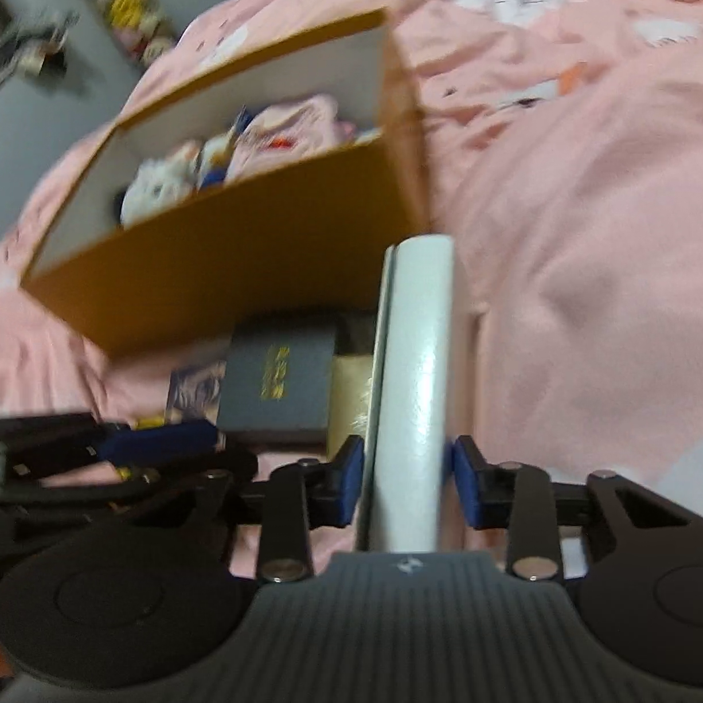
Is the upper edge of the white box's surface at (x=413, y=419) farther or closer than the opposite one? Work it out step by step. Normal (right, down, forward): (-0.30, -0.41, -0.86)
Result: farther
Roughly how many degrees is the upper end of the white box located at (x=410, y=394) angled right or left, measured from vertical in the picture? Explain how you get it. Ends: upper (x=425, y=233); lower (x=395, y=554)
Result: 5 degrees right
